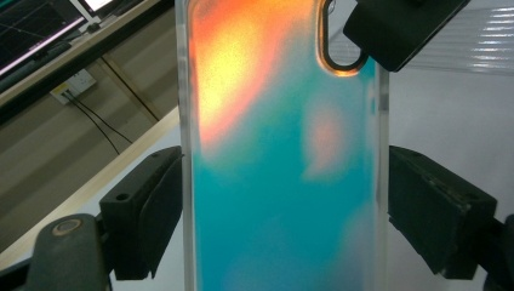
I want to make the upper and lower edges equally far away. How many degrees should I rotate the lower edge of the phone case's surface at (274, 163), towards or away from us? Turn it 10° towards us
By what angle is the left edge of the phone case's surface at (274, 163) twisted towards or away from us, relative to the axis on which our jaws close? 1° away
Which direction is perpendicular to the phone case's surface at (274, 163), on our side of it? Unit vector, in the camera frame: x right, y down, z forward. [-0.03, 0.10, -0.99]
